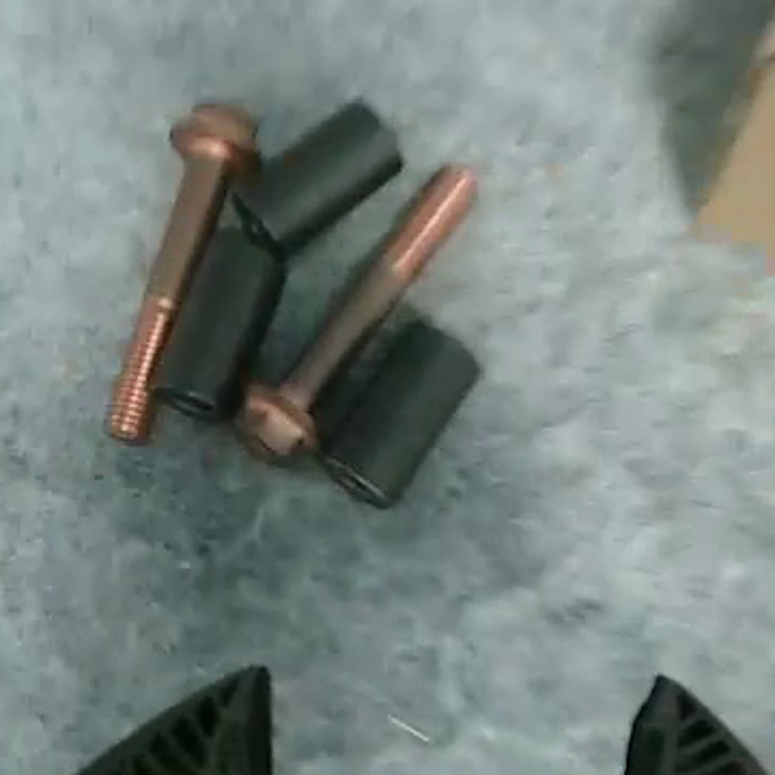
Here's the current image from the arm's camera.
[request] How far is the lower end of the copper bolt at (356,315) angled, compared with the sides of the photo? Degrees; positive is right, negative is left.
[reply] -37
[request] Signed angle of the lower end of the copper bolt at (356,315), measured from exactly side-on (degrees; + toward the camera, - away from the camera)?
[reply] 27
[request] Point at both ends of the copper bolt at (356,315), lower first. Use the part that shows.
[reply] (252,451) and (468,169)
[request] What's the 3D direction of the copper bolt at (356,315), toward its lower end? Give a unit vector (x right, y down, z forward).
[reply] x=-0.54, y=0.74, z=-0.40
